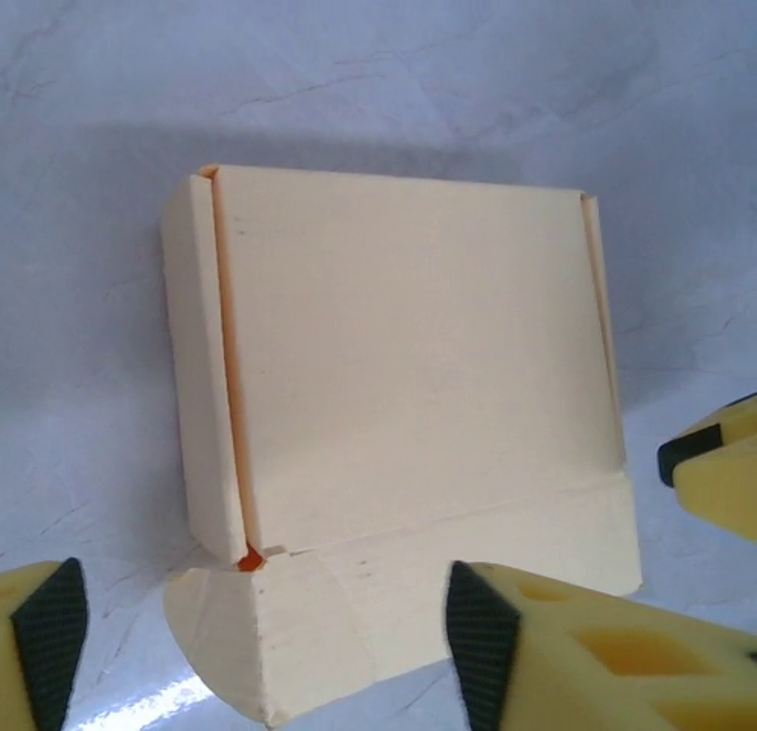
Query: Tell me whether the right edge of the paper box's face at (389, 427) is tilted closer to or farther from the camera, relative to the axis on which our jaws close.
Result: farther from the camera
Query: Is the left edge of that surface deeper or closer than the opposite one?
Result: closer
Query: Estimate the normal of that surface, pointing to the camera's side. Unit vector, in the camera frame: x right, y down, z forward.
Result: (0.56, -0.10, -0.82)
